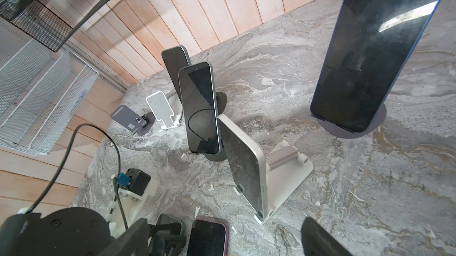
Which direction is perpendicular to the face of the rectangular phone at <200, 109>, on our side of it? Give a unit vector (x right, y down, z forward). [-0.47, 0.14, -0.87]
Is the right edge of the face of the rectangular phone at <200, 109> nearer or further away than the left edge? Nearer
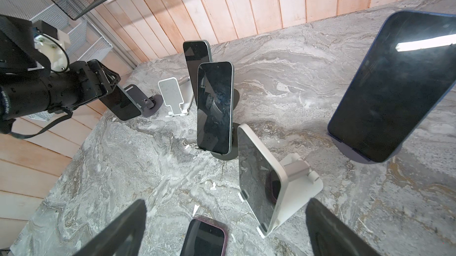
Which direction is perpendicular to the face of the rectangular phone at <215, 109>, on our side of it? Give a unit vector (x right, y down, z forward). [-0.48, 0.13, -0.87]
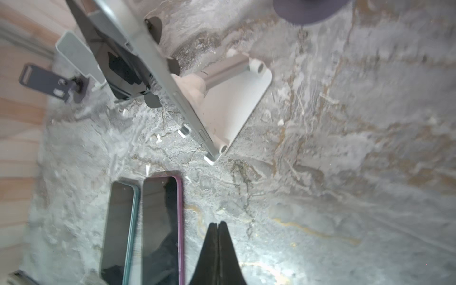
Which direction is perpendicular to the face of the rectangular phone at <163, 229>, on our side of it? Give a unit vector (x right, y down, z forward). [-0.43, -0.11, -0.90]
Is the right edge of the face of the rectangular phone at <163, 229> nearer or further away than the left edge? Nearer
